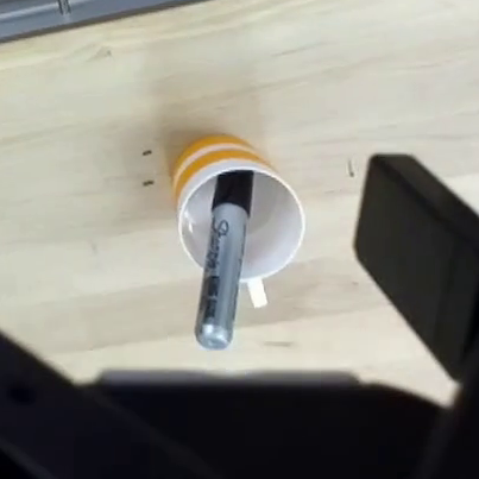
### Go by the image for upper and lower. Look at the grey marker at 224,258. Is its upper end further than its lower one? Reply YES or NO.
YES

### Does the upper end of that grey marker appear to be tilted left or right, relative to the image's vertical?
Right.

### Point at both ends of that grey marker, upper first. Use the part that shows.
237,170 and 210,349

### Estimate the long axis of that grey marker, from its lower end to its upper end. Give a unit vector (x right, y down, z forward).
x=0.13, y=-0.83, z=0.55

